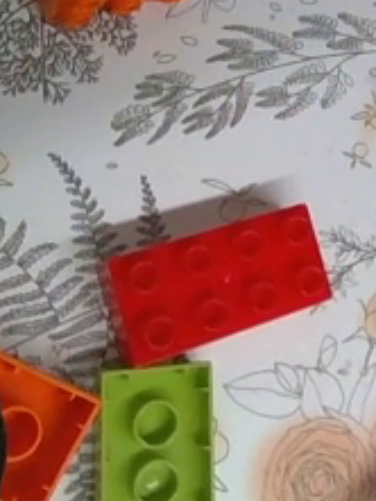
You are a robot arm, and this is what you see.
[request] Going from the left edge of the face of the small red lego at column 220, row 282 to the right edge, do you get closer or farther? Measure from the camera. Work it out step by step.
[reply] Normal (right, down, forward): (0.26, -0.06, -0.96)
Result: Farther.
